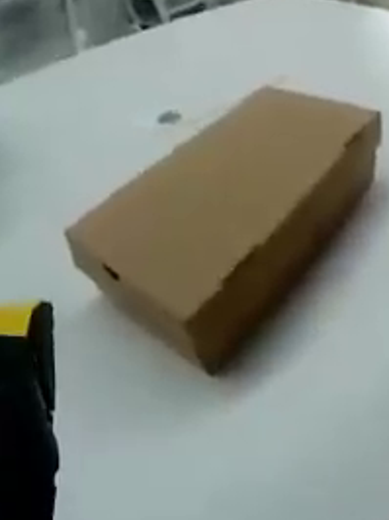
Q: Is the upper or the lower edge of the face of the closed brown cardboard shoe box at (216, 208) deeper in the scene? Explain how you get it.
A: Normal (right, down, forward): (-0.22, -0.65, -0.73)
Result: Upper.
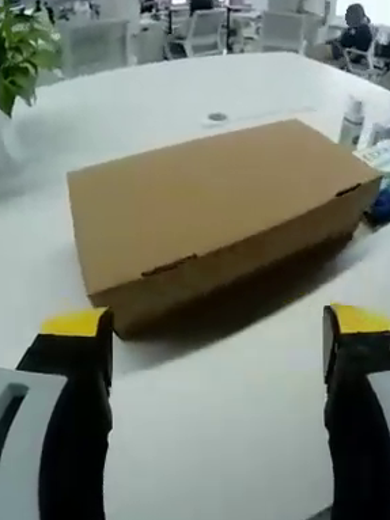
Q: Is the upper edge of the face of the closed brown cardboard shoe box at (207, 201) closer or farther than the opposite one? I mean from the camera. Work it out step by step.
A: Normal (right, down, forward): (-0.04, -0.61, -0.79)
Result: Farther.
